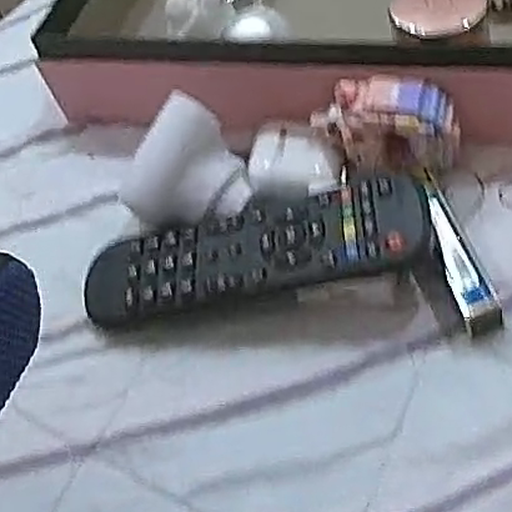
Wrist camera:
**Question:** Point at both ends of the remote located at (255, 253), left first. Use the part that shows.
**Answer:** (82, 291) and (428, 208)

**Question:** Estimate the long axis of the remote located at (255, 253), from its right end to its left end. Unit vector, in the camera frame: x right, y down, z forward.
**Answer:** x=-0.92, y=0.23, z=0.33

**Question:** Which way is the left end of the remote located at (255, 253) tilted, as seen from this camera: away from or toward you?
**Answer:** away from me

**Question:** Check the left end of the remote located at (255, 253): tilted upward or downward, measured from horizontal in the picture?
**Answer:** downward

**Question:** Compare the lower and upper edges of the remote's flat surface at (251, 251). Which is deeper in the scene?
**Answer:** the upper edge

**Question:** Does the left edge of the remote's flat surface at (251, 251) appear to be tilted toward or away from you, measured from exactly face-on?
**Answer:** away from me

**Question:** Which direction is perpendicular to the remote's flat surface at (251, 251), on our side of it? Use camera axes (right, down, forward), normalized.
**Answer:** x=-0.40, y=-0.50, z=-0.77

